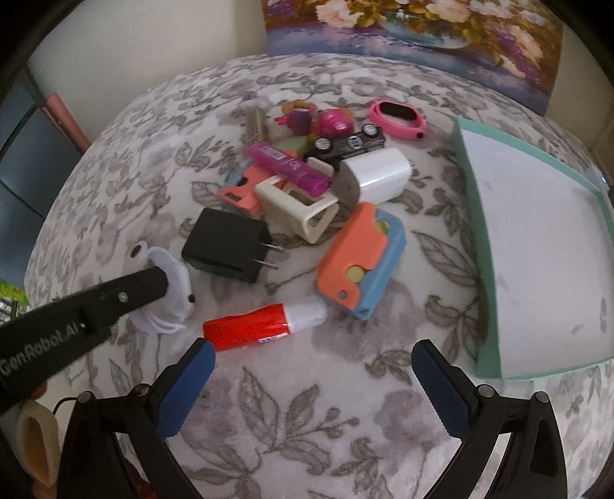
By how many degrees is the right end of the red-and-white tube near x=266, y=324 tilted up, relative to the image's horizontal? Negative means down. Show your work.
Ends: right x=327, y=307; left x=204, y=339
Result: 15
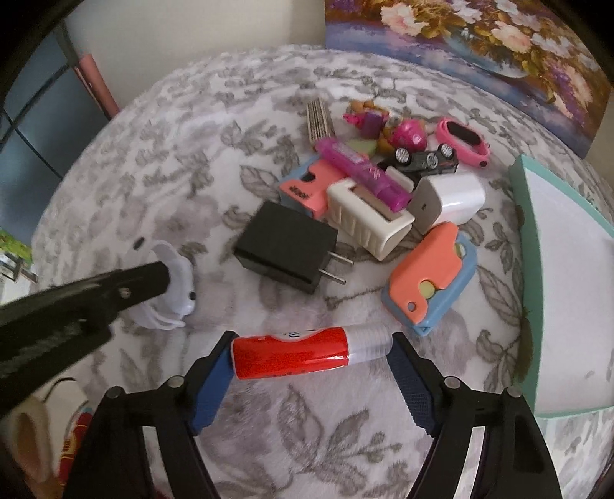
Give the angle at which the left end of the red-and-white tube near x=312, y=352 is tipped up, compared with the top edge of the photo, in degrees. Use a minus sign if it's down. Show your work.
Ends: left x=231, y=360; right x=392, y=337
Result: -8
